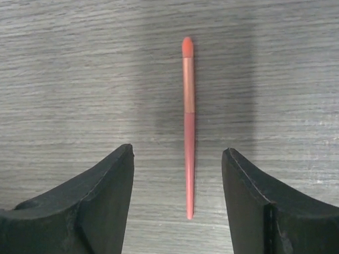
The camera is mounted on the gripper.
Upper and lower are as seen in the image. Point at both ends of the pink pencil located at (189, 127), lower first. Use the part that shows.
(190, 218) and (188, 37)
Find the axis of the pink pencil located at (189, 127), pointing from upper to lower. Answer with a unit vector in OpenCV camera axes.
(0.03, 0.95, 0.30)
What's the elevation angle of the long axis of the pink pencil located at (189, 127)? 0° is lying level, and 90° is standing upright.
0°
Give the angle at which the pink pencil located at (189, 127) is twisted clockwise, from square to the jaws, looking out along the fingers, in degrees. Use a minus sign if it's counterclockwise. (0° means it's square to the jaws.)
-1
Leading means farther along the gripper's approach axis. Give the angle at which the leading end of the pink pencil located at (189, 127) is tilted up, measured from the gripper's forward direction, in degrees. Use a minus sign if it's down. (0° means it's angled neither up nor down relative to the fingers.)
56
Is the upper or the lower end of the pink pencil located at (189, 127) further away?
lower
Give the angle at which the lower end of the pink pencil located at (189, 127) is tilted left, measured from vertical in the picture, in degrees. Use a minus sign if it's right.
-1
